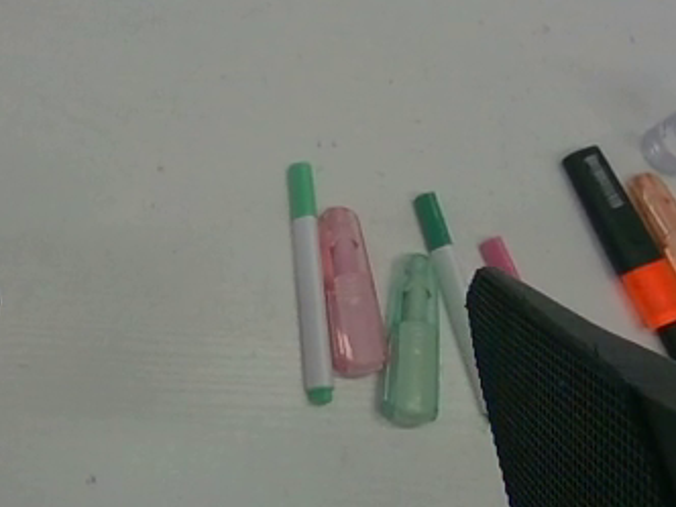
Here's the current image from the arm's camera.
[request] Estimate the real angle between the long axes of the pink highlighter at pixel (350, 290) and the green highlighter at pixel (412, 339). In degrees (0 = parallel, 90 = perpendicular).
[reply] 14 degrees
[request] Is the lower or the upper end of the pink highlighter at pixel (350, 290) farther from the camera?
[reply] The upper end
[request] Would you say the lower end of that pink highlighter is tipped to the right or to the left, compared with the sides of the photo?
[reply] To the right
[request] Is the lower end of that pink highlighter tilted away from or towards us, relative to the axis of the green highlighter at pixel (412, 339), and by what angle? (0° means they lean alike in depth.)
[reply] Away from us by 5 degrees
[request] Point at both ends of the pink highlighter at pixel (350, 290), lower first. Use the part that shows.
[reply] (365, 375) and (336, 207)
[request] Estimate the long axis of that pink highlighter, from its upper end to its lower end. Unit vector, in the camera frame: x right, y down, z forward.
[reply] [0.16, 0.94, -0.31]
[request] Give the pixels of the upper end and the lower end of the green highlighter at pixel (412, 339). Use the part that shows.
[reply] (415, 255) and (409, 427)
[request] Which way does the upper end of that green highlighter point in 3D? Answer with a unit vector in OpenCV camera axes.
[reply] [0.08, -0.92, 0.38]
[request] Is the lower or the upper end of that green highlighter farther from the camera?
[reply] The upper end
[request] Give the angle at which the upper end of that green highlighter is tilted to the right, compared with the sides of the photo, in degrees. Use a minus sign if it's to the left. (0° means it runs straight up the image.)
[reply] 2
